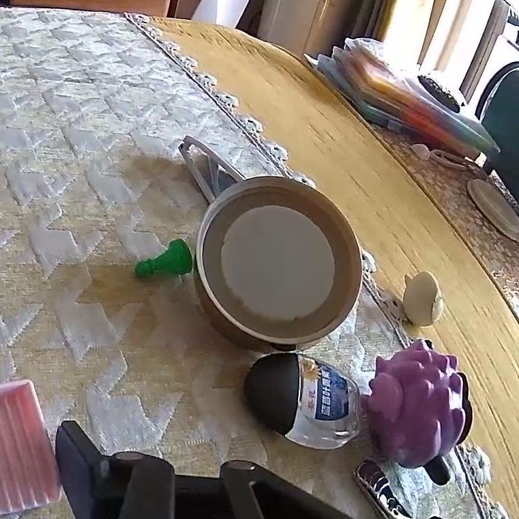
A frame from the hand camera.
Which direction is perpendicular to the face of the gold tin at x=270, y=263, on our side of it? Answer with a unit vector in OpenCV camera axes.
[0.19, -0.38, -0.90]

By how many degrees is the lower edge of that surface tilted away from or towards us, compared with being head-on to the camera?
Towards by 23°

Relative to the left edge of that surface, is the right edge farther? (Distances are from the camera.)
Yes

